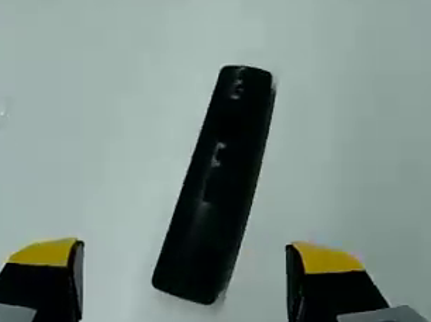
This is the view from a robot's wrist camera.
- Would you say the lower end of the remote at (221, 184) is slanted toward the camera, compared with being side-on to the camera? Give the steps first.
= Ends: lower (188, 300); upper (248, 66)
Axis, upper to lower (right, down, forward): [-0.24, 0.93, -0.28]
Result: Yep
